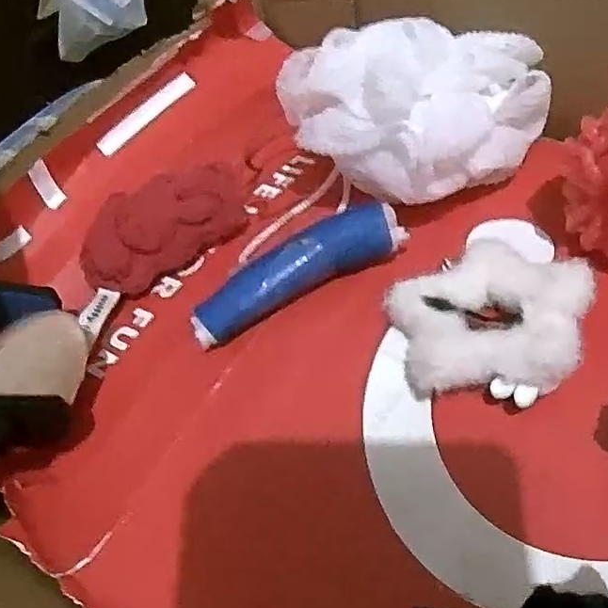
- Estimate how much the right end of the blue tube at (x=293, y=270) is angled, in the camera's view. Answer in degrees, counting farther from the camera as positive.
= 1
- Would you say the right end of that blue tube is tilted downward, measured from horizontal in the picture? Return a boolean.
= false
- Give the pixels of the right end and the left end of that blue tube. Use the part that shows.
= (x=398, y=215) and (x=194, y=333)
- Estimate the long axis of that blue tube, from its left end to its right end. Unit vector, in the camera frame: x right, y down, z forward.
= [0.87, -0.48, 0.01]
